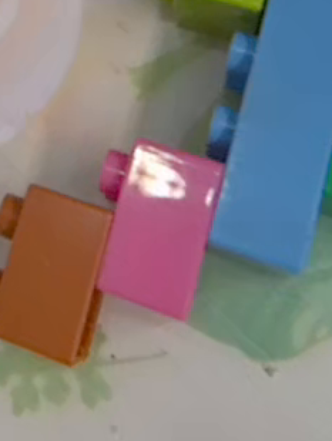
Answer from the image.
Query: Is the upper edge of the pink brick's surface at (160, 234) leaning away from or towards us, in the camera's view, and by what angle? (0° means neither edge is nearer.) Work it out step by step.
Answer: Normal (right, down, forward): x=-0.04, y=-0.03, z=-1.00
Result: 1 deg away from us.
